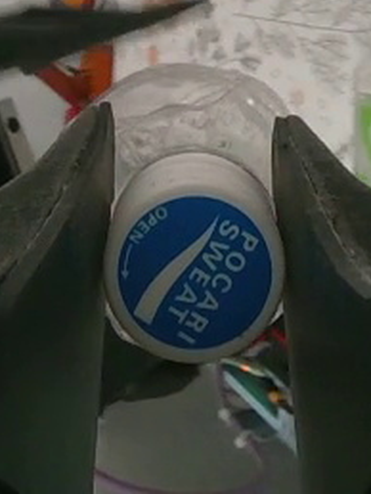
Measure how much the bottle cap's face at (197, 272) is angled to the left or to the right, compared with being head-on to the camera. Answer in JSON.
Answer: {"direction": "right", "degrees": 1}
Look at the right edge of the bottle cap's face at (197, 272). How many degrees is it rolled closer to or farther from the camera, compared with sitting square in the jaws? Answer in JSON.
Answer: {"direction": "farther", "degrees": 2}
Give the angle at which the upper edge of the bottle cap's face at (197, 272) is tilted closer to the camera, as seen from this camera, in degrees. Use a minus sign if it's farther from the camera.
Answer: 20
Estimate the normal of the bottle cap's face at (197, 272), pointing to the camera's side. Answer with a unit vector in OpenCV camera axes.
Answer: x=0.00, y=0.32, z=-0.95
